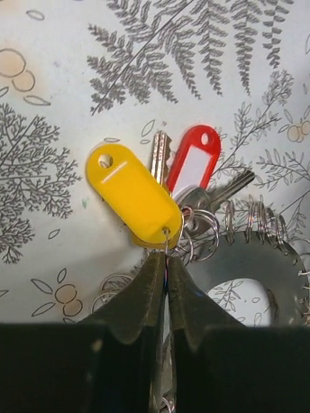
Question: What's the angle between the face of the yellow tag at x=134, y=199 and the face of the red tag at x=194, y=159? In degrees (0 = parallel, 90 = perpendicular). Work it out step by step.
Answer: Normal (right, down, forward): x=0.16, y=0.09, z=-0.98
Other normal: x=0.46, y=0.18, z=-0.87
Result: 19°

